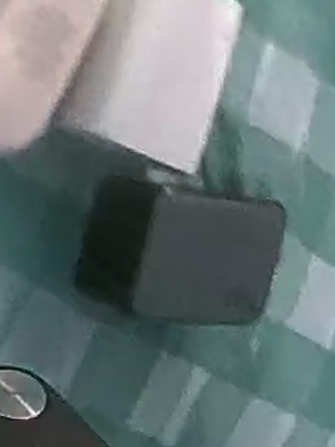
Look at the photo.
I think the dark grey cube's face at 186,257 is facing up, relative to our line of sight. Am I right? Nope
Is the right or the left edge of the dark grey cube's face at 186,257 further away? The right edge
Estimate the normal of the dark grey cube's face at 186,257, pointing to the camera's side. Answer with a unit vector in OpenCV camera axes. (0.58, 0.19, -0.79)
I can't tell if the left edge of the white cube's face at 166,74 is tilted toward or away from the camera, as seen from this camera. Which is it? Toward the camera
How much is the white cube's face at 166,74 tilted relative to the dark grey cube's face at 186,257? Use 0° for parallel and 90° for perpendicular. 0°
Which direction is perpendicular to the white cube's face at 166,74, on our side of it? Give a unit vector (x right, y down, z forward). (0.57, 0.19, -0.80)
